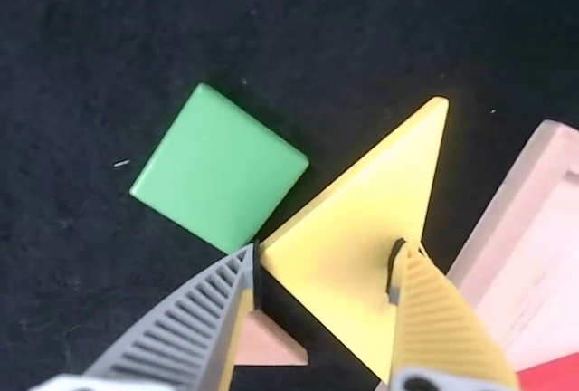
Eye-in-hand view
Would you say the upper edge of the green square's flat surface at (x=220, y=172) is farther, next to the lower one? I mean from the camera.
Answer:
no
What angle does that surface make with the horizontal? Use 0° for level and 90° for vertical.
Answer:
1°
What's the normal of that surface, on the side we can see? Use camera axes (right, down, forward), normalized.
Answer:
x=0.05, y=0.36, z=-0.93
